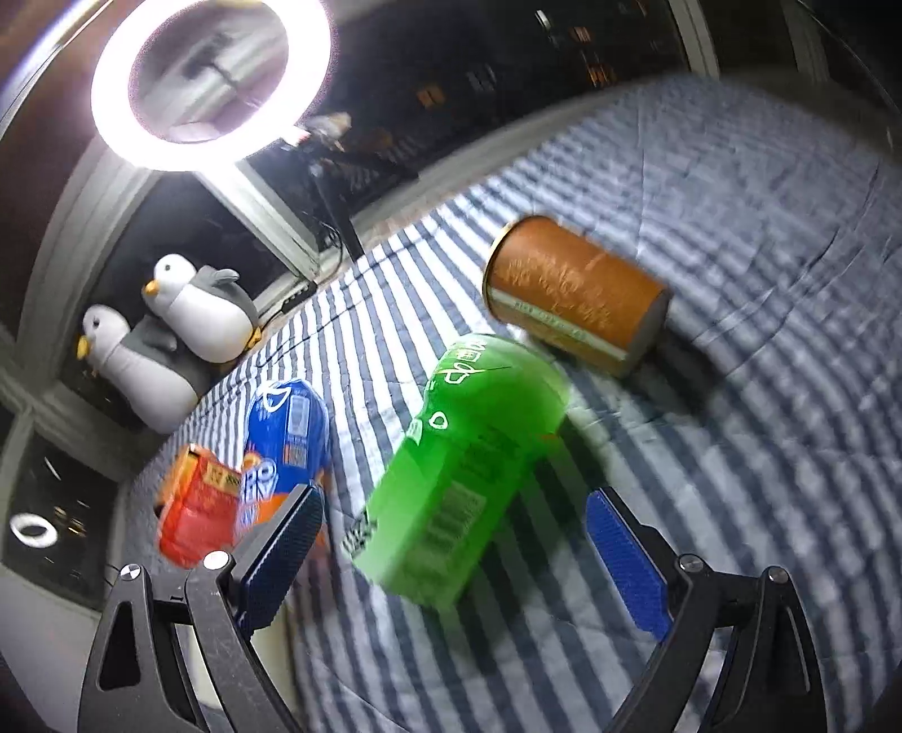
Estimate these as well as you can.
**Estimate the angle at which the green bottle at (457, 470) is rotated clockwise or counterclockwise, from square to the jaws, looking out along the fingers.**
31° clockwise

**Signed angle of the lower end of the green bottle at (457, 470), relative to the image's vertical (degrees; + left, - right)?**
29

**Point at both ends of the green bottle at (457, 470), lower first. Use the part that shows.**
(387, 591) and (523, 346)

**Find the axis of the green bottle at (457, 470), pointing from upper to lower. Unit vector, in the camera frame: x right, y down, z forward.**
(-0.48, 0.84, -0.24)

